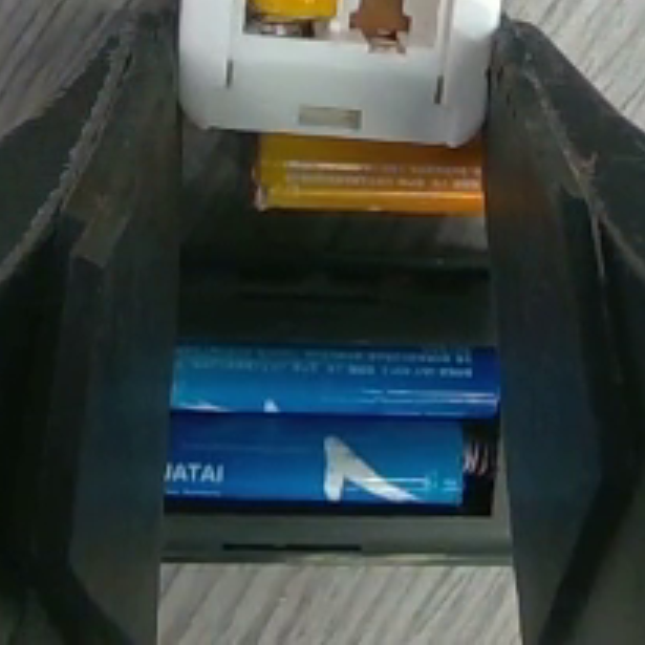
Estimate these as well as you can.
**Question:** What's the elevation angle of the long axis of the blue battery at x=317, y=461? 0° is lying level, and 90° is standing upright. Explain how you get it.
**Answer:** Ends: left x=166, y=457; right x=467, y=464
Axis, right to left (right, down, forward): x=-0.99, y=-0.04, z=-0.14
Up: x=0.09, y=0.39, z=-0.92
Result: 1 degree

